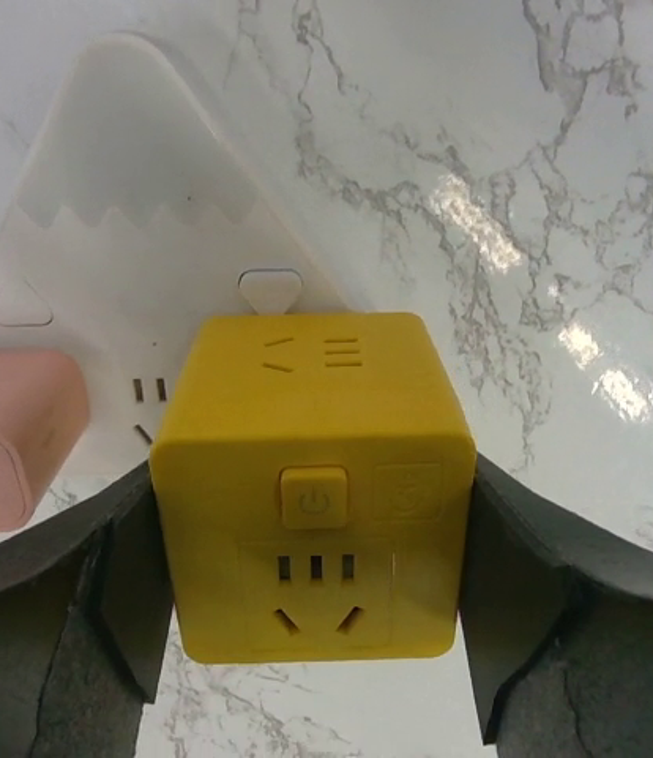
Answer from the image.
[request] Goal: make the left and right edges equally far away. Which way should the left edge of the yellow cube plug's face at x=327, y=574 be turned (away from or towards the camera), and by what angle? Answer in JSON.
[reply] {"turn": "away", "degrees": 2}
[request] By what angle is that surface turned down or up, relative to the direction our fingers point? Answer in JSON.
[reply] {"direction": "up", "degrees": 26}
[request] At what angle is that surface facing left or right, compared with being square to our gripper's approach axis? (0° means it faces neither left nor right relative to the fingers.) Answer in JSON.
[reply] {"direction": "right", "degrees": 2}
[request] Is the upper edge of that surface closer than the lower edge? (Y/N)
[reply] Y
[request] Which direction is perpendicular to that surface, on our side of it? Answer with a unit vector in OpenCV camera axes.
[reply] (0.03, 0.40, -0.91)
